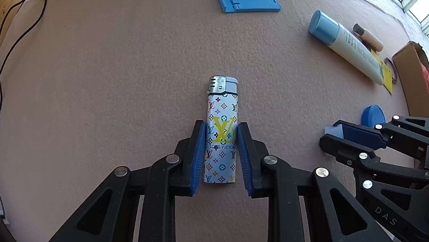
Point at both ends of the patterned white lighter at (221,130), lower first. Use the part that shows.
(218,184) and (224,76)
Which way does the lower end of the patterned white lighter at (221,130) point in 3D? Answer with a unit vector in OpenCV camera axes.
x=-0.06, y=0.99, z=-0.15
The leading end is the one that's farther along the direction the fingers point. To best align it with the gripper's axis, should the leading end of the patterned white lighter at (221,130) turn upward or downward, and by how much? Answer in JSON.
{"turn": "down", "degrees": 53}
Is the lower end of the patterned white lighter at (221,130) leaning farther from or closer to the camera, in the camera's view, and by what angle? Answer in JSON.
{"direction": "closer", "degrees": 6}
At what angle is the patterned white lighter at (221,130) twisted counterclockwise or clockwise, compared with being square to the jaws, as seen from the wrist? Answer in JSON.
{"direction": "CW", "degrees": 4}
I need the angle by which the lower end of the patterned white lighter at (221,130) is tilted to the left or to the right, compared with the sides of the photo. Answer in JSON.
{"direction": "left", "degrees": 3}
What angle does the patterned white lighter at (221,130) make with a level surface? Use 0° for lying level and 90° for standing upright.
2°
